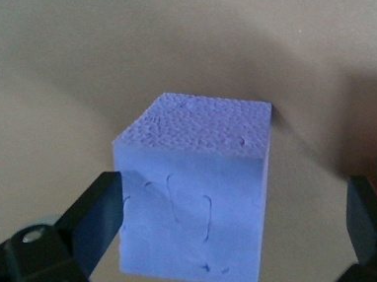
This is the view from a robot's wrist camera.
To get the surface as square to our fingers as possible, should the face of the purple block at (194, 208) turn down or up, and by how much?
turn it up by 5 deg
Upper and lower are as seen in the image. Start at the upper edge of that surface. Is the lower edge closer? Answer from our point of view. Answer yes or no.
no
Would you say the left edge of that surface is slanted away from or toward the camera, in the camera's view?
away
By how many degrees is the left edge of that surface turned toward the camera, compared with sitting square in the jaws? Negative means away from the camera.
-3
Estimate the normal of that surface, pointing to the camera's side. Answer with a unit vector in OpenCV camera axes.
x=-0.23, y=0.39, z=-0.89
